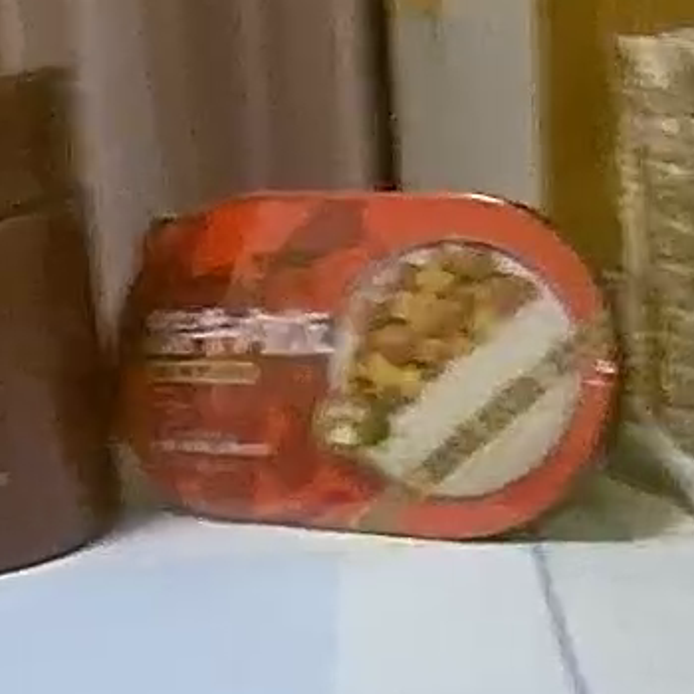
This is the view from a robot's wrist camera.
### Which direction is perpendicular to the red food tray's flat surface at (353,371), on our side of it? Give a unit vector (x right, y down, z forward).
x=-0.42, y=-0.03, z=-0.91

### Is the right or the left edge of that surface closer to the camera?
right

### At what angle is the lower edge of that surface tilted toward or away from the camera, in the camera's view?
1 deg toward

